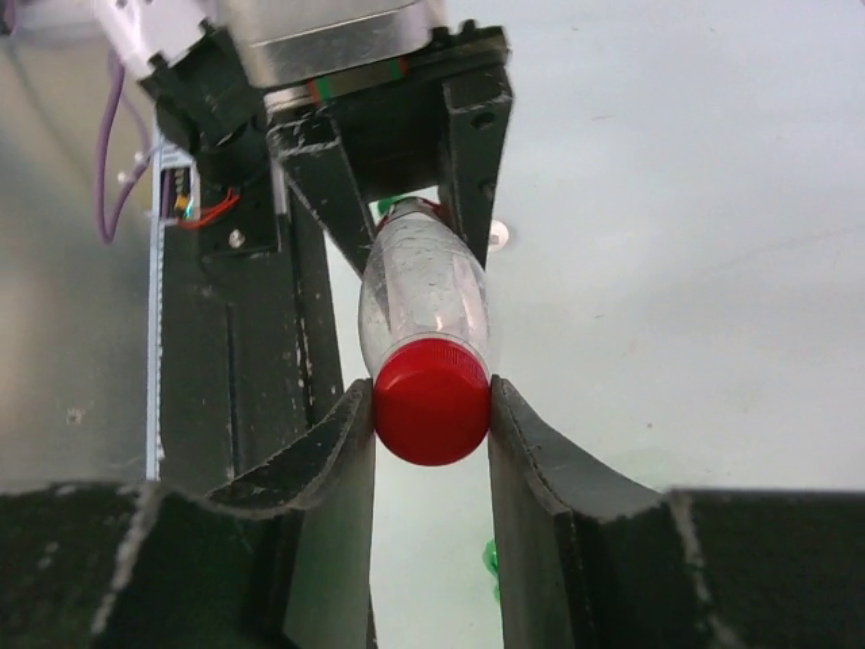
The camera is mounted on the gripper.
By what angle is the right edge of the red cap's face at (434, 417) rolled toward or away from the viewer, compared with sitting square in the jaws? away from the viewer by 3 deg
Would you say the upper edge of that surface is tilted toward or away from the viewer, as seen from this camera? toward the viewer
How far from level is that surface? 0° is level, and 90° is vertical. 39 deg
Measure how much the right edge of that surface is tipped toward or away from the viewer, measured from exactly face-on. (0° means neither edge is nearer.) away from the viewer by 3 deg
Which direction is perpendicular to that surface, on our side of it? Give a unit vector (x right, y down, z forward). x=0.04, y=0.26, z=-0.96
